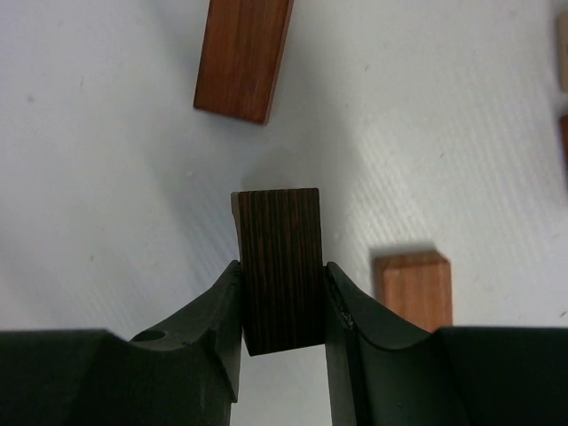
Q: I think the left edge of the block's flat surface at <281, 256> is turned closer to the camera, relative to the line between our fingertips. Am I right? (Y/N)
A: Y
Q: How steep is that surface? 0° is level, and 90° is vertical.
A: 17°
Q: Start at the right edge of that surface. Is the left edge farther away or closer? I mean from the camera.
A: Closer
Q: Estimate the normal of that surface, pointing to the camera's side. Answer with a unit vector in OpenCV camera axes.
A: (0.16, 0.02, -0.99)
